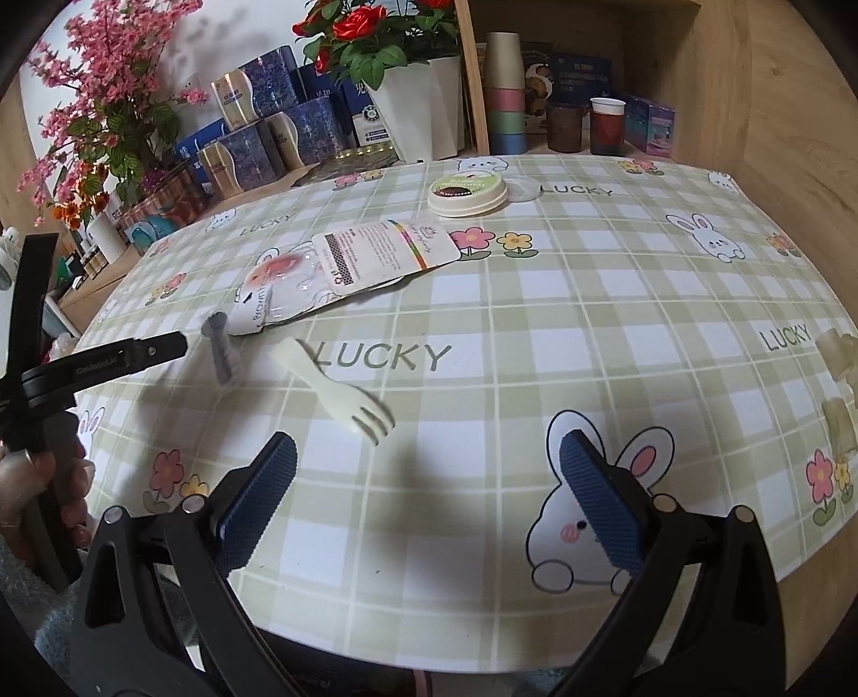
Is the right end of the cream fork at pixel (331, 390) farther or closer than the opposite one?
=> Closer
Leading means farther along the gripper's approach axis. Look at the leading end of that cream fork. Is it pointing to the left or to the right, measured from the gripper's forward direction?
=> Left
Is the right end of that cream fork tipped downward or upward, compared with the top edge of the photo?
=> Down
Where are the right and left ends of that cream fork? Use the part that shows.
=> (388, 434) and (276, 344)
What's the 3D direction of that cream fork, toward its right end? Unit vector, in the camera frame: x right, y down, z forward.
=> (0.77, 0.40, -0.50)
